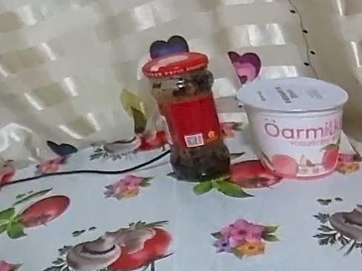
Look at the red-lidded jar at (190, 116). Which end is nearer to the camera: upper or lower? Upper
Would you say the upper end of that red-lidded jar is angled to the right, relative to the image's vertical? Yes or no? No
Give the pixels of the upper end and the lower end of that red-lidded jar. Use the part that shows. (171, 54) and (206, 179)
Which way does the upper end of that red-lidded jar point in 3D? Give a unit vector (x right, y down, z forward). x=-0.22, y=-0.90, z=-0.39
